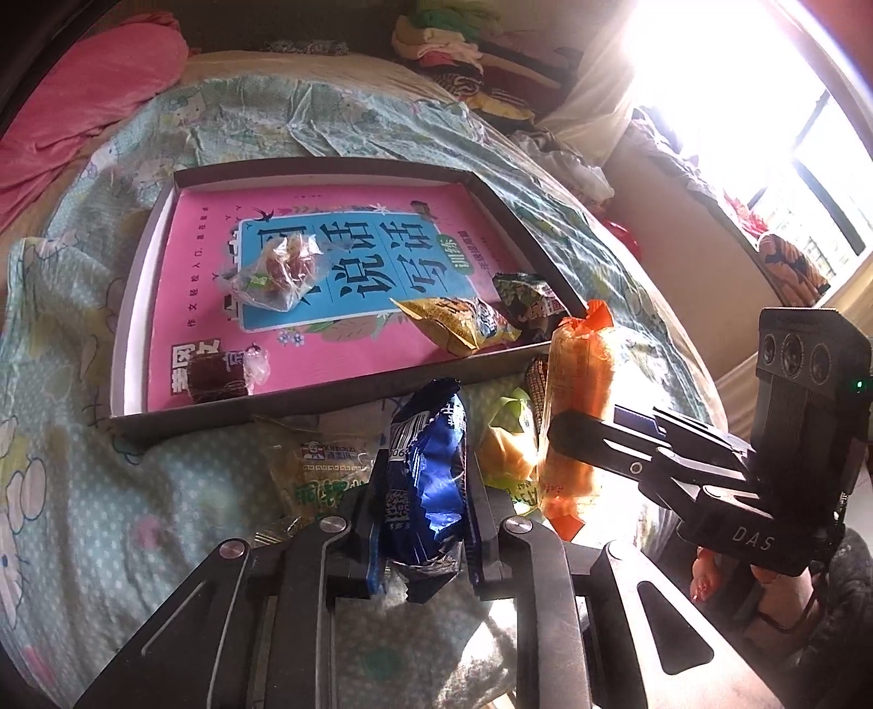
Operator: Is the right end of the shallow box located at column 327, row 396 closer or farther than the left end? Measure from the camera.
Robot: Farther
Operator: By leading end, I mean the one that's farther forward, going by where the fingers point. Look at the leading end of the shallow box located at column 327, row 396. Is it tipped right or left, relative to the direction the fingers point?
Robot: Right
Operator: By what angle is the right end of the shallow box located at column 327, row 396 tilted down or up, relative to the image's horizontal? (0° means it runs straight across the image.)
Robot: 11° up
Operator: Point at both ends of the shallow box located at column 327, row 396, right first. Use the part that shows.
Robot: column 549, row 353 and column 111, row 436
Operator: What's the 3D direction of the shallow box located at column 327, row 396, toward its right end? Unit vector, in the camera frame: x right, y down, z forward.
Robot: [0.87, -0.14, 0.48]
